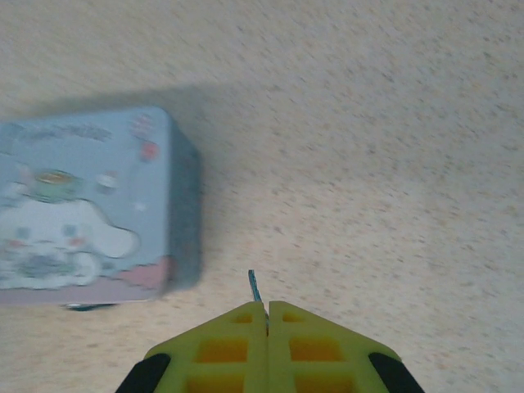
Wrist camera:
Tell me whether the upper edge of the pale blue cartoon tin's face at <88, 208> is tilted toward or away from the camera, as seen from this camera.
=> away from the camera
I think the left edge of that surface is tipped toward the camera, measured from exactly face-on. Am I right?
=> no
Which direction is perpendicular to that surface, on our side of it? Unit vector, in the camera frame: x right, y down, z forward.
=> x=-0.13, y=-0.20, z=-0.97
